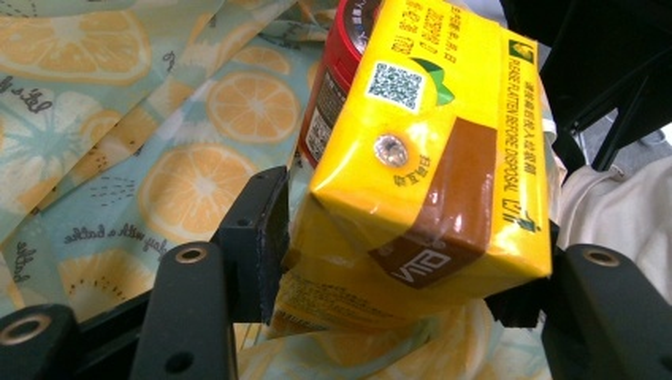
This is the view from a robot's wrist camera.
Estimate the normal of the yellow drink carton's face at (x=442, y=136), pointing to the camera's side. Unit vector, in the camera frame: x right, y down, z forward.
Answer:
[0.26, -0.43, -0.86]
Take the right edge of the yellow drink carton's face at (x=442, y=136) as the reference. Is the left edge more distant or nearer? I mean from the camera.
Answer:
Nearer
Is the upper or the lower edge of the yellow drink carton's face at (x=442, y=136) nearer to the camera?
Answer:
The lower edge
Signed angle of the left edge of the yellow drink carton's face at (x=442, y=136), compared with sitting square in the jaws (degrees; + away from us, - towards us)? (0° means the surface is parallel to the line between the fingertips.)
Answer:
-15
